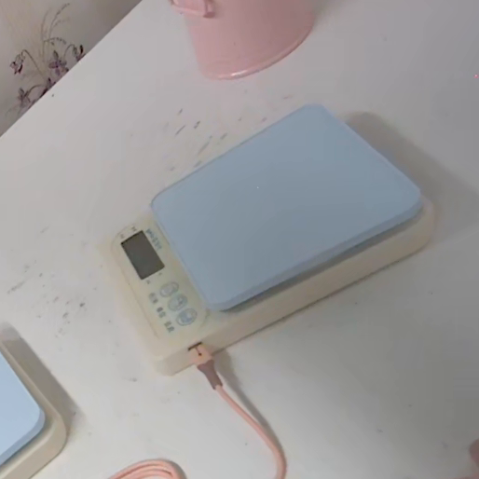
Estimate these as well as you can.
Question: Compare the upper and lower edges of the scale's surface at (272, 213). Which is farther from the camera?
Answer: upper

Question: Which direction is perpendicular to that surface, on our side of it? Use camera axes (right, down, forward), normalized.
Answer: (-0.28, -0.66, -0.70)

